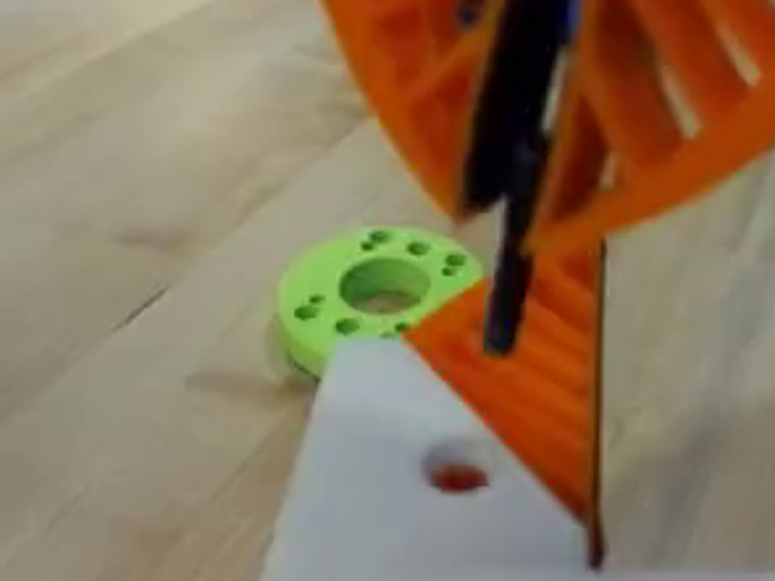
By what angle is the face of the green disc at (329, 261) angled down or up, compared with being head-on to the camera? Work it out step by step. Normal (right, down, forward): [-0.07, -0.77, -0.64]
Result: up by 52°
